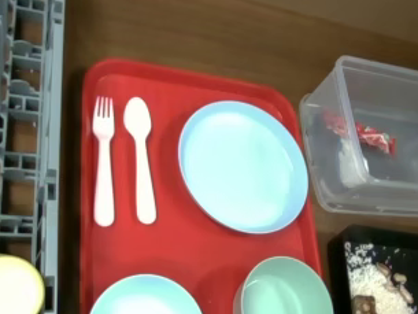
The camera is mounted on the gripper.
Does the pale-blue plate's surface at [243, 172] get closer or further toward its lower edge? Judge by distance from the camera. Closer
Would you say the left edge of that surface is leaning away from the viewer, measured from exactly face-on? No
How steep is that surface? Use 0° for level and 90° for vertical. 1 deg
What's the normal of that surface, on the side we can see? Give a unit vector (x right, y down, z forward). x=0.39, y=-0.42, z=-0.82
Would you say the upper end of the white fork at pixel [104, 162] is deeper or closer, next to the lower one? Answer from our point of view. Deeper
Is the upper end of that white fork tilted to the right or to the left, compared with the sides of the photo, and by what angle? 1 deg left
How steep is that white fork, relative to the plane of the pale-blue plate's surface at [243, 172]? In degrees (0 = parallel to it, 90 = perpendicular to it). 1 deg
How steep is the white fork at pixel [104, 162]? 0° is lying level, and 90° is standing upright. 0 deg
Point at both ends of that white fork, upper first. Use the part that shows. [103, 96] and [105, 225]
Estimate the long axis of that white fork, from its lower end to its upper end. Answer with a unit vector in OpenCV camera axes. x=-0.09, y=-0.90, z=0.43
